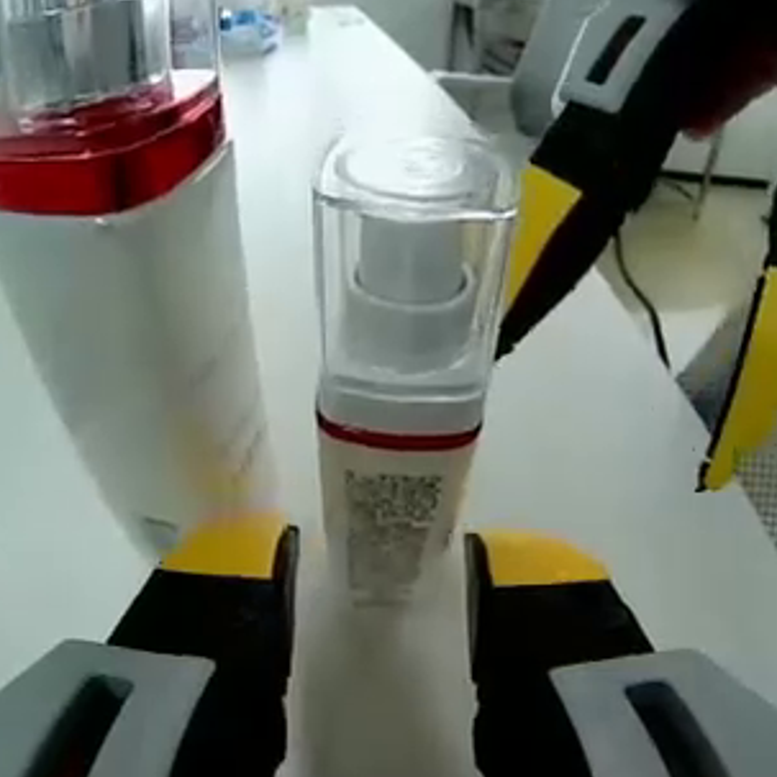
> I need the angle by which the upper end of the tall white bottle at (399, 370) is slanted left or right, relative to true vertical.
1 degree left
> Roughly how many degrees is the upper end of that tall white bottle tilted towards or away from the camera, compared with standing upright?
2 degrees away from the camera
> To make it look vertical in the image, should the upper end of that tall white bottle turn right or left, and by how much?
turn it 5 degrees left
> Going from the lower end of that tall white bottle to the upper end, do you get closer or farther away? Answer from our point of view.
closer
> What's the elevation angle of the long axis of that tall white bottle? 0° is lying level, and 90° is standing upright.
88 degrees
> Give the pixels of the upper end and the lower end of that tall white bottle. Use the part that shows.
(416, 135) and (379, 603)
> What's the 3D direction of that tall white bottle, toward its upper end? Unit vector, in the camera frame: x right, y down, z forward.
x=0.05, y=-0.73, z=-0.68
